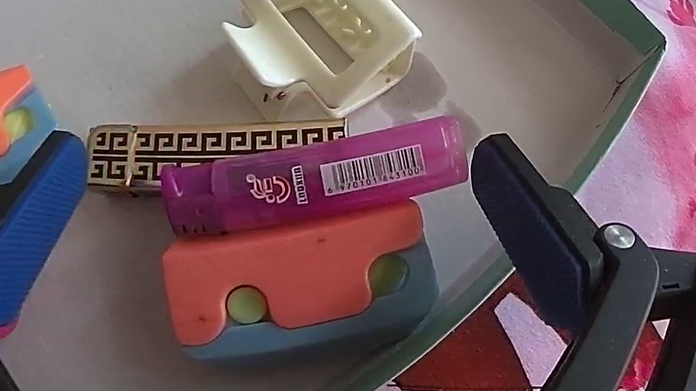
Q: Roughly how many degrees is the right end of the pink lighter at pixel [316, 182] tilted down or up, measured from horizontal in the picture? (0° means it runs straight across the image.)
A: Up by 12 deg
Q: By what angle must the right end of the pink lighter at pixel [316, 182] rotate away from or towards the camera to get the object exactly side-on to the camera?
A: Turn it towards the camera by 2 deg
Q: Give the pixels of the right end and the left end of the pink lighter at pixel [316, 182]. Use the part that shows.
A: [465, 145] and [164, 206]
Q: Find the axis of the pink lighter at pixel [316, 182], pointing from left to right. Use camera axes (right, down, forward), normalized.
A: [0.97, -0.21, 0.08]
